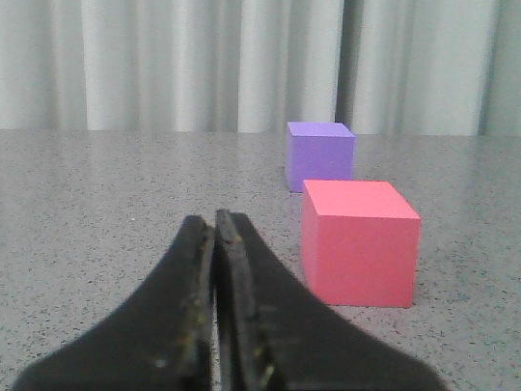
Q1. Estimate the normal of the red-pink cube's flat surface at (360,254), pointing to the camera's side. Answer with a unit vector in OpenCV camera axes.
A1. x=0.01, y=0.39, z=-0.92

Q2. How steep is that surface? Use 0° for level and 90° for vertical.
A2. 89 degrees.

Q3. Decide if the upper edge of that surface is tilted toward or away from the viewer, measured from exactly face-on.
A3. Toward.

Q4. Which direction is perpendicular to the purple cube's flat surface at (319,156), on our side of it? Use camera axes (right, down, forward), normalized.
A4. x=0.05, y=0.41, z=-0.91

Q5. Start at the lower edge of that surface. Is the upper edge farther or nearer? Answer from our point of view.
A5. Nearer.

